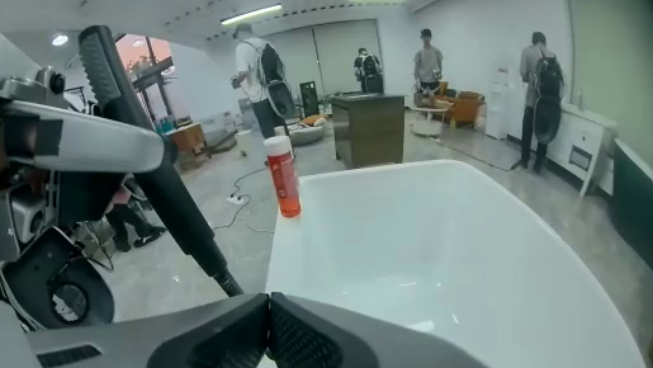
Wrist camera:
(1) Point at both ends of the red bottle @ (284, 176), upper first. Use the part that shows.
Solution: (276, 136) and (292, 216)
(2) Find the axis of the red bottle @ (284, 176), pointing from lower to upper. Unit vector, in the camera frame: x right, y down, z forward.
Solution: (-0.08, -0.90, -0.43)
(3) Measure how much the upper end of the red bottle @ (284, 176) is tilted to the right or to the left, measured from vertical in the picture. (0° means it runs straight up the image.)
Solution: 11 degrees to the left.
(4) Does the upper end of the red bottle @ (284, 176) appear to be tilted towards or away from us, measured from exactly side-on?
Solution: Towards us.
